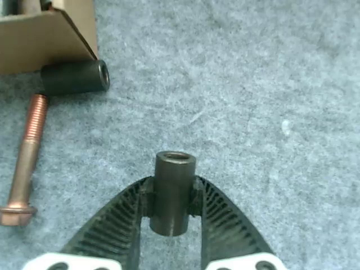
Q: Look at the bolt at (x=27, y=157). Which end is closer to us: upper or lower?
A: lower
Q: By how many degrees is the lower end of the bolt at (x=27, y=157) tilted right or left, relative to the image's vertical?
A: left by 12°
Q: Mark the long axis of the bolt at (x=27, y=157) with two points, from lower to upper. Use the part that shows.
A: (x=13, y=225) and (x=41, y=94)
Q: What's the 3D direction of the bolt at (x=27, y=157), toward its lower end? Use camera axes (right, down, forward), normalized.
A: x=-0.06, y=0.96, z=-0.28
